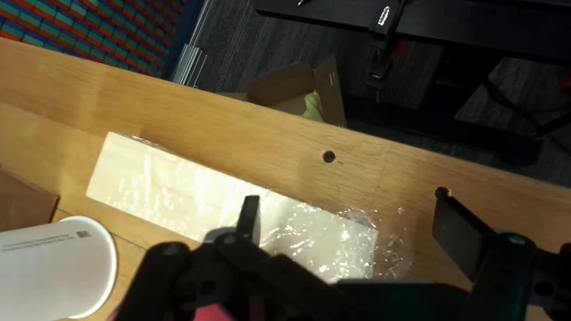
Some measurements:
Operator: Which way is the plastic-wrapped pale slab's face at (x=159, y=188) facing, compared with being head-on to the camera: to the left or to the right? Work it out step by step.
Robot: Normal (right, down, forward): (-0.15, -0.03, -0.99)
Result: Left.
